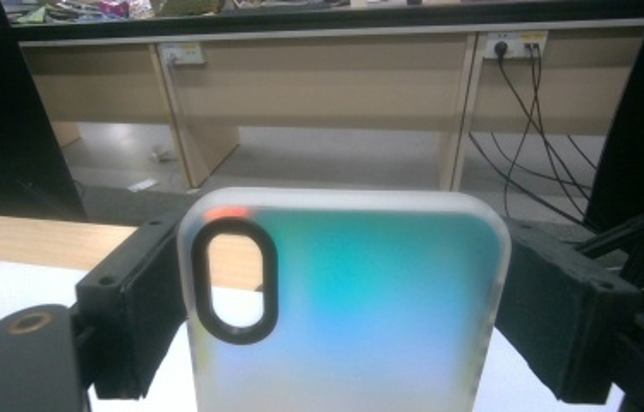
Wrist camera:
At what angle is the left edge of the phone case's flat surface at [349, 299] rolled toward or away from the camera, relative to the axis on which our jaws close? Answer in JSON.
{"direction": "away", "degrees": 1}

